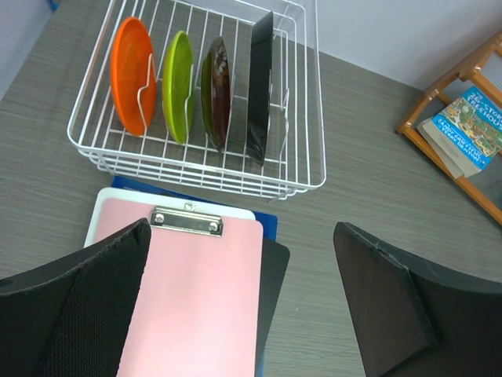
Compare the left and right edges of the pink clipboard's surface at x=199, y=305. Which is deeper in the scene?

the right edge

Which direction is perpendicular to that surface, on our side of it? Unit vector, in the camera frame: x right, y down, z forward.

[0.32, -0.34, -0.89]

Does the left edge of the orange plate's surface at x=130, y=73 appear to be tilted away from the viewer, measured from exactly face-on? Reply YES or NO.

NO

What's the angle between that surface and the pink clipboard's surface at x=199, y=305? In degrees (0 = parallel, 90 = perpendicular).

71 degrees

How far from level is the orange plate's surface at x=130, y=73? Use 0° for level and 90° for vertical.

72 degrees

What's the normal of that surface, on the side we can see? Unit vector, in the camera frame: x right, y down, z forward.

[1.00, 0.06, -0.04]

